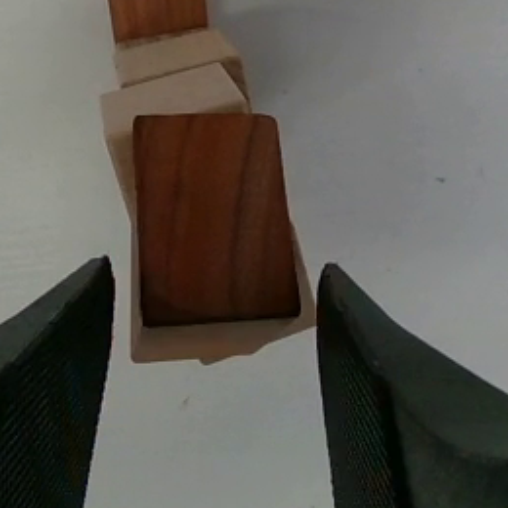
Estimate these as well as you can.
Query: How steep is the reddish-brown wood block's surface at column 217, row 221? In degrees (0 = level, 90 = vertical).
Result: 42°
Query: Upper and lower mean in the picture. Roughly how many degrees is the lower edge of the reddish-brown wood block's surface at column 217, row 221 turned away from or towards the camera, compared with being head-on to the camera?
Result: towards the camera by 15°
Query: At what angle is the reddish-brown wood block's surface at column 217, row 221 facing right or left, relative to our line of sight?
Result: right by 7°
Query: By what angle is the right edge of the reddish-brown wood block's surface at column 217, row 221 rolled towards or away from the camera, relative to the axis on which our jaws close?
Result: away from the camera by 9°
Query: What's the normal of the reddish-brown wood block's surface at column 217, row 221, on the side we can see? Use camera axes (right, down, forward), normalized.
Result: (0.17, -0.22, -0.96)
